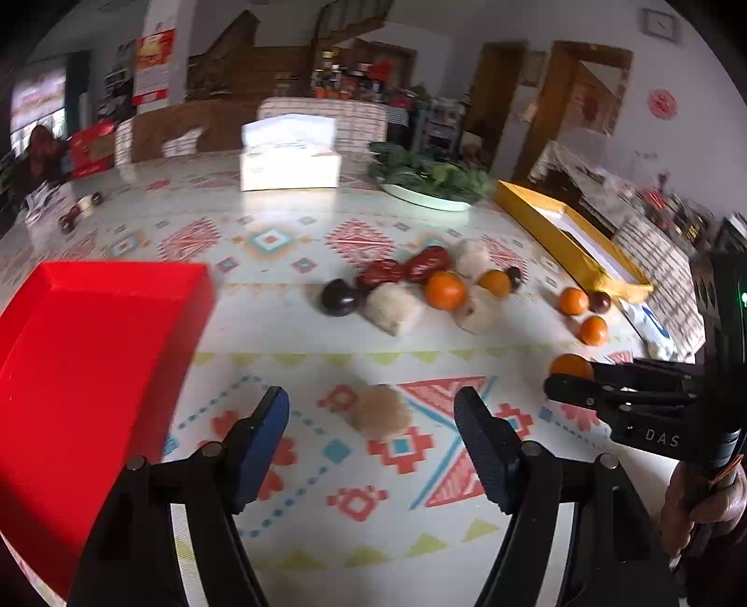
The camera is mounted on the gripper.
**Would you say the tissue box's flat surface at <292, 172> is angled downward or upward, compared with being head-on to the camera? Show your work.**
Normal (right, down, forward): (0.35, 0.65, -0.68)
Result: downward

